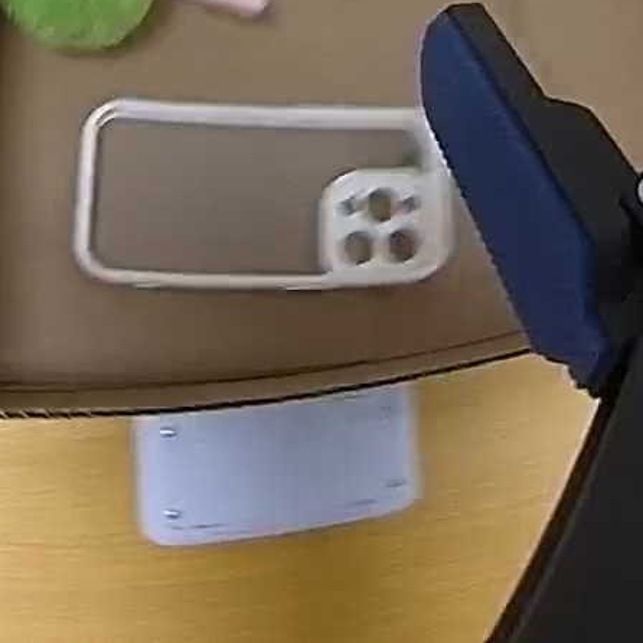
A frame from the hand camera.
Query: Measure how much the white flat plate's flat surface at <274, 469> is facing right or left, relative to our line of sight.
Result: right by 15°
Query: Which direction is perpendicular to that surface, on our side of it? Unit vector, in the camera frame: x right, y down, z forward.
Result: (0.29, 0.04, -0.96)
